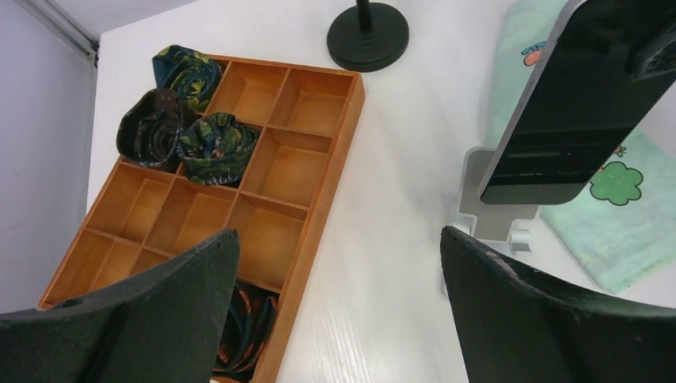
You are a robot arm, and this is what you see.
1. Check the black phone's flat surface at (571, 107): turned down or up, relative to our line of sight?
down
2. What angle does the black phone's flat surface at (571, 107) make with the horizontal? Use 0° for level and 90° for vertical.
74°
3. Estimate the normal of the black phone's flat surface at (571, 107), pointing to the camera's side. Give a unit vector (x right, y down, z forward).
x=-0.11, y=0.79, z=-0.60
